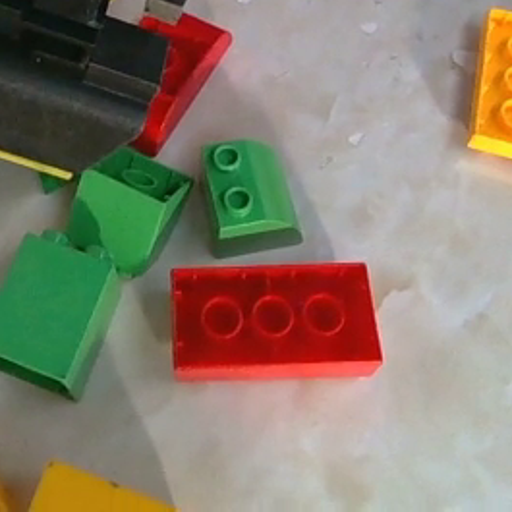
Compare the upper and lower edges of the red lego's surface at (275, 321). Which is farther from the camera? upper
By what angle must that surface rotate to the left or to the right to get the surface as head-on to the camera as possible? turn it left by 4°
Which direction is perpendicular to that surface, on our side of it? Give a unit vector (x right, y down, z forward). x=0.05, y=-0.33, z=-0.94
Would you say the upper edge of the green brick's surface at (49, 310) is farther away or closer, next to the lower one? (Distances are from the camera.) farther away
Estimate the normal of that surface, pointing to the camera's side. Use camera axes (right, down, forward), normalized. x=0.05, y=-0.32, z=-0.95
